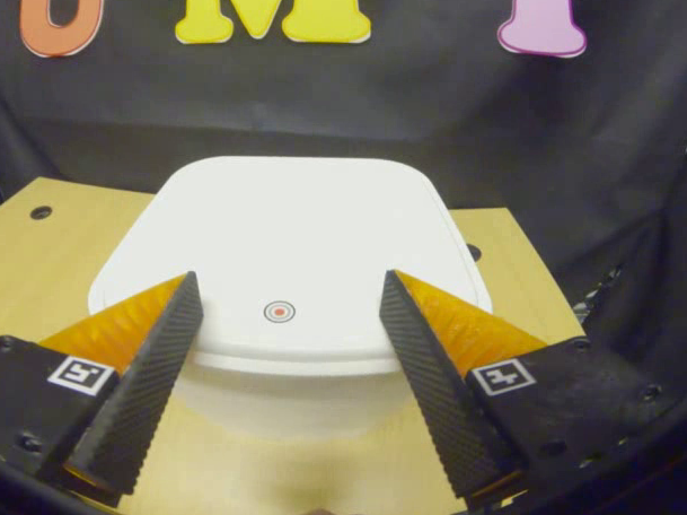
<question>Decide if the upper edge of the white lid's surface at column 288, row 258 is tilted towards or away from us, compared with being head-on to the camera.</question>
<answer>Away from us.</answer>
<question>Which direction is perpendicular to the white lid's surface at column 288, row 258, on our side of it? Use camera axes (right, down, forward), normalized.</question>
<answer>(0.09, -0.69, -0.72)</answer>
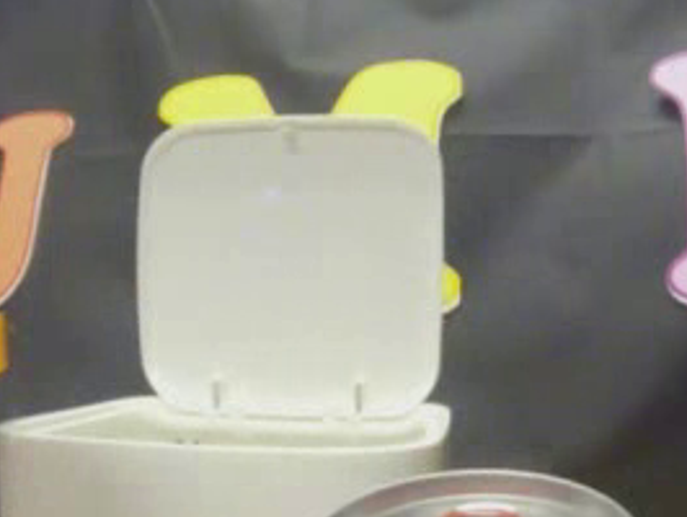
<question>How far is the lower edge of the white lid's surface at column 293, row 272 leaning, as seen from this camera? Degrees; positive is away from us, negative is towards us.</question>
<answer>1</answer>
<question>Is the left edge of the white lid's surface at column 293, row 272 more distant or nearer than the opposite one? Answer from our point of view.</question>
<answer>More distant.</answer>
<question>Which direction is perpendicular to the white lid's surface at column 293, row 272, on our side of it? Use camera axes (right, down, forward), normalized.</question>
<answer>(-0.14, -0.01, -0.99)</answer>
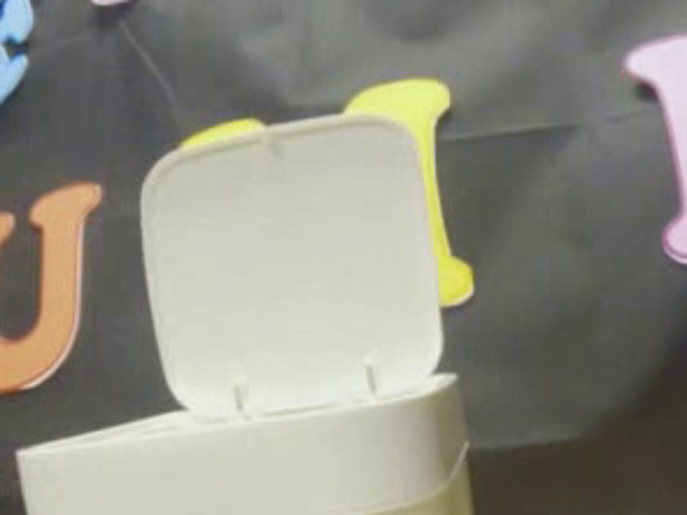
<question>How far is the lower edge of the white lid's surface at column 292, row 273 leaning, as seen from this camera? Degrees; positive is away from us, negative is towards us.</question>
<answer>-2</answer>
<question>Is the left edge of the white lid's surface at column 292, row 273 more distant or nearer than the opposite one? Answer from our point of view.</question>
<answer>More distant.</answer>
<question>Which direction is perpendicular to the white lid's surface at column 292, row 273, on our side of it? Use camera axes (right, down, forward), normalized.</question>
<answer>(-0.20, -0.05, -0.98)</answer>
